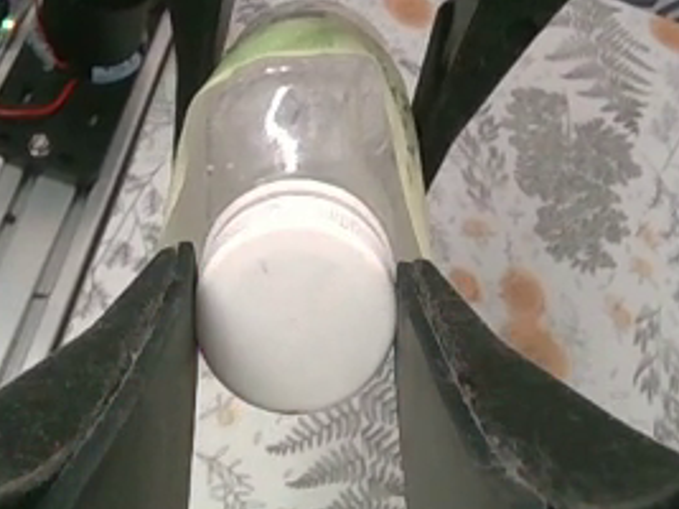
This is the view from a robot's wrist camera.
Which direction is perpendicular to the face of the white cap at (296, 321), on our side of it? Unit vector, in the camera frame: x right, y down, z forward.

x=0.02, y=0.30, z=-0.96

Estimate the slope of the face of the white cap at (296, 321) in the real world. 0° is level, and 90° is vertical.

53°.

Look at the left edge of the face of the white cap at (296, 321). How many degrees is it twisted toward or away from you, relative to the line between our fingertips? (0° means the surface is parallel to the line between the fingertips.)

0°.

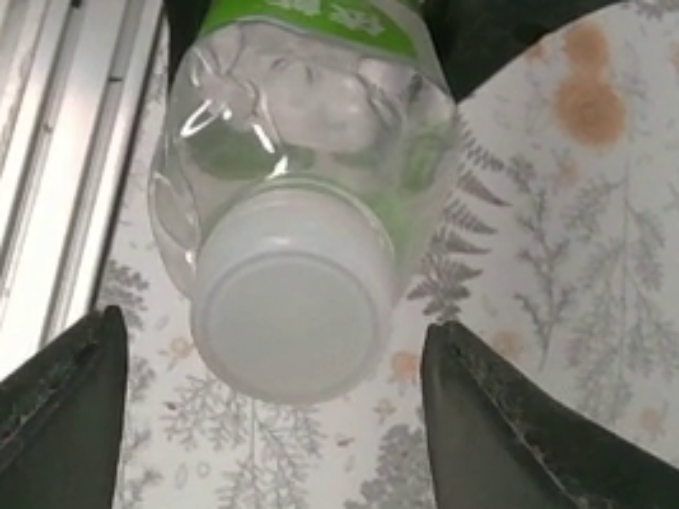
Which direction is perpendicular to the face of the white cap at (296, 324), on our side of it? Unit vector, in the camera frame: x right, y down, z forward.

x=0.11, y=0.49, z=-0.87

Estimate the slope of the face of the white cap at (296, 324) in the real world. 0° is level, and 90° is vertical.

43°.

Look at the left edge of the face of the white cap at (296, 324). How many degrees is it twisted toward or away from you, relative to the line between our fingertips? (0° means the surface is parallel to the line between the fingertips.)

4° toward me.

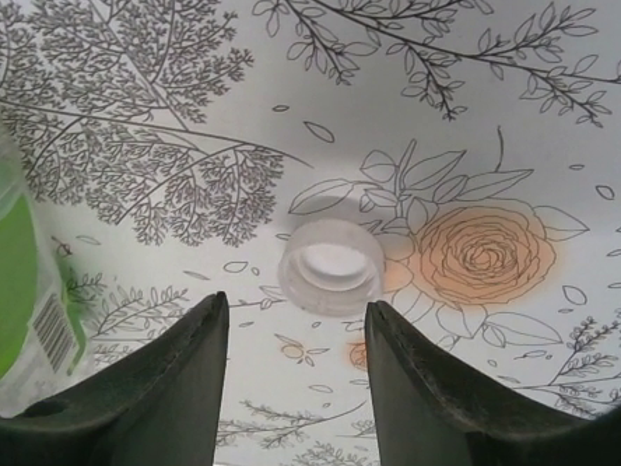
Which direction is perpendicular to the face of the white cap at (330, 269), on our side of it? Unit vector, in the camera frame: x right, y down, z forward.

x=-0.19, y=0.64, z=-0.74

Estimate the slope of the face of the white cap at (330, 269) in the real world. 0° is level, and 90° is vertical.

2°.

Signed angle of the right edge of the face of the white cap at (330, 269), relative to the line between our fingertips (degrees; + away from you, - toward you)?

-11

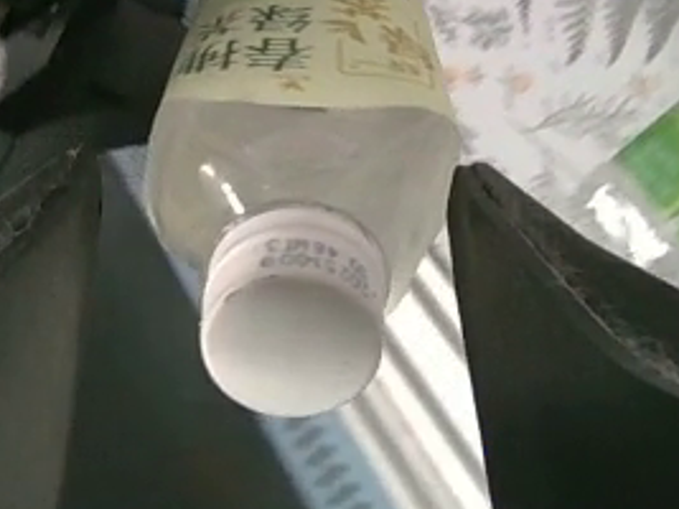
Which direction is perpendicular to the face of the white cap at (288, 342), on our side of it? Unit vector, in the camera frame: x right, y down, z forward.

x=0.02, y=0.50, z=-0.86

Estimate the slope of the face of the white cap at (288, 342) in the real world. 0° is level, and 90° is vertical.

47°.

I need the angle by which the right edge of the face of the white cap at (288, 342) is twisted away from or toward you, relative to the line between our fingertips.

1° toward me.

